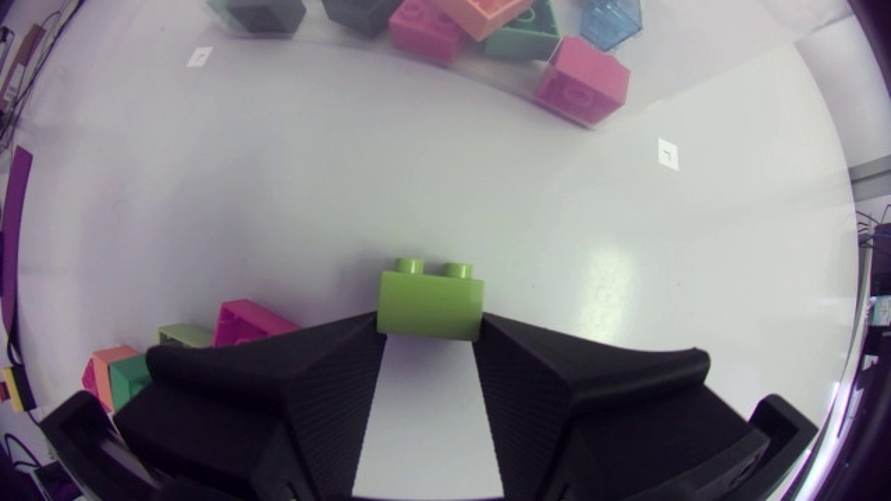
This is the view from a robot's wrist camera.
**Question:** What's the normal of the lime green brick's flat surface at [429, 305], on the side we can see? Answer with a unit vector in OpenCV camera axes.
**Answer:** x=0.04, y=-0.03, z=-1.00

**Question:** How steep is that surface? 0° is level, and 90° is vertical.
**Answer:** 1 degree.

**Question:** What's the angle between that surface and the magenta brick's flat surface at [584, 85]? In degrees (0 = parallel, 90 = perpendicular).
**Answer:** 88 degrees.

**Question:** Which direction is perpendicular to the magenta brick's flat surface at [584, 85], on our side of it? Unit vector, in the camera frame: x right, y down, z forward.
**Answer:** x=-0.33, y=0.94, z=-0.01

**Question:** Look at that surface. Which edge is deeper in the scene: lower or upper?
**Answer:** Lower.

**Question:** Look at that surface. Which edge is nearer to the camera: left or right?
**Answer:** Right.

